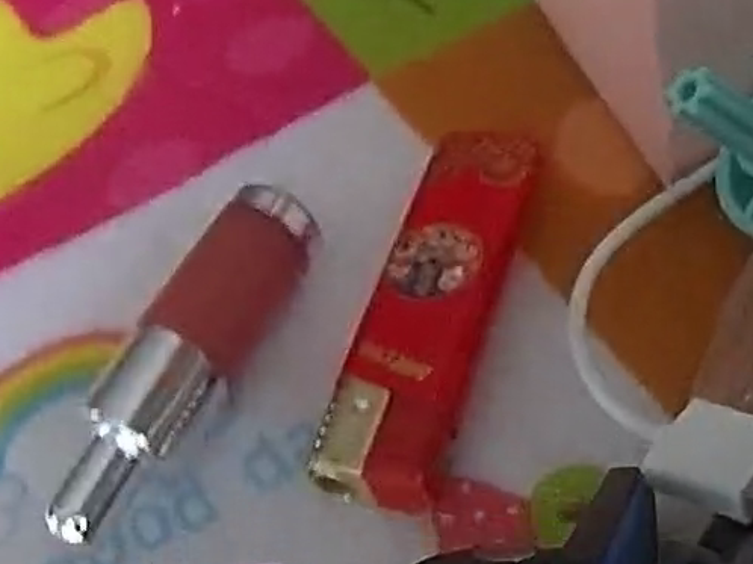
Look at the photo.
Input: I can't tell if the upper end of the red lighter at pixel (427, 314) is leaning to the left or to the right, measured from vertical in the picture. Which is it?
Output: Right.
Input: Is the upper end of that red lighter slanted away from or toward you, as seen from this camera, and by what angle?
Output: 36° away.
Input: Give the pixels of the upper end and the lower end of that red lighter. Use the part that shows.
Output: (493, 124) and (368, 505)
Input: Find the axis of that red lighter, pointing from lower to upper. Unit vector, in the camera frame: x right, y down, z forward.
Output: x=0.29, y=-0.76, z=0.58
